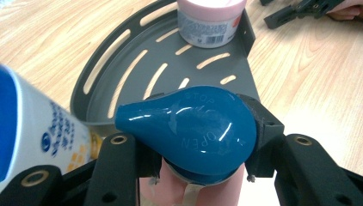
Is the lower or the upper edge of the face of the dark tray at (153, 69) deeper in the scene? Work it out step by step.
Normal (right, down, forward): x=0.00, y=-0.43, z=-0.90
Result: Upper

